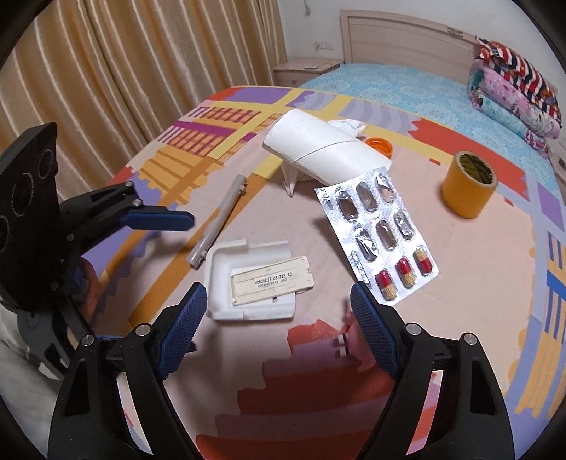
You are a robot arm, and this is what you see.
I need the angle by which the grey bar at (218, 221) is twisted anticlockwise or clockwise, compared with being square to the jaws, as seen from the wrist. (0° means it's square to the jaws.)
28° clockwise

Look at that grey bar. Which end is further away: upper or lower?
the upper end

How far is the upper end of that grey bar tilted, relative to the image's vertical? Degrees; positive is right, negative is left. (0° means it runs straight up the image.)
31

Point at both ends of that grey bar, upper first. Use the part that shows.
(246, 176) and (192, 267)

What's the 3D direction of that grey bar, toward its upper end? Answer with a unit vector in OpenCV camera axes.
x=0.38, y=-0.83, z=0.42

